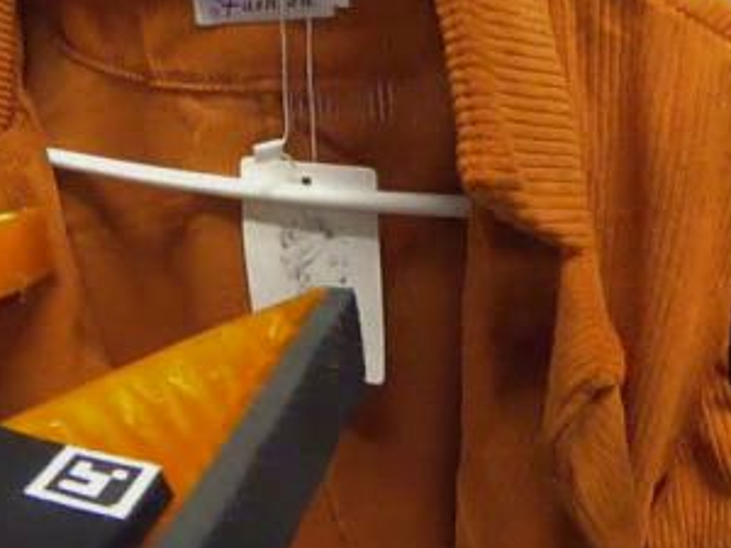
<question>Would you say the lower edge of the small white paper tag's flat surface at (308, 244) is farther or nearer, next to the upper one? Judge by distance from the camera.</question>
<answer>Farther.</answer>
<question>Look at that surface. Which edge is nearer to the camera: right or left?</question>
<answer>The right edge.</answer>
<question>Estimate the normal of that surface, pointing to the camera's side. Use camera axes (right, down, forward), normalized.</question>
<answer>(-0.35, 0.36, -0.87)</answer>
